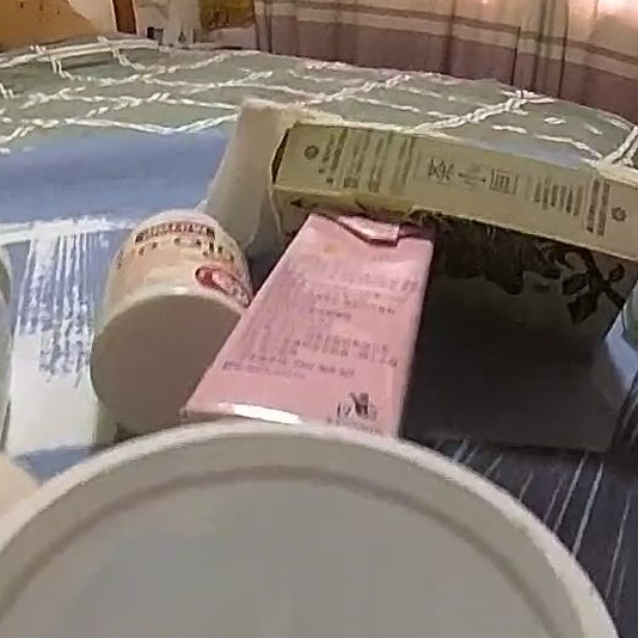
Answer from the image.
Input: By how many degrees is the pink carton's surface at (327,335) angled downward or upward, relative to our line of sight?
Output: 62° up
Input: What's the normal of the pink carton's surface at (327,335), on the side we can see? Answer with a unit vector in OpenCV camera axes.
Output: [0.08, -0.89, -0.45]
